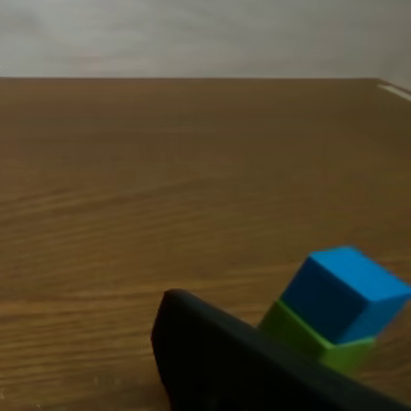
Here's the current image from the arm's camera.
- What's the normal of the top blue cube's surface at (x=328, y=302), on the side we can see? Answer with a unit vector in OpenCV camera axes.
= x=-0.65, y=0.16, z=-0.74
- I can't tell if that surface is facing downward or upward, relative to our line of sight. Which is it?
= Down.
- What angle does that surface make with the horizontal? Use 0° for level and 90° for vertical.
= 89 deg.
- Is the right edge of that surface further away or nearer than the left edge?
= Nearer.
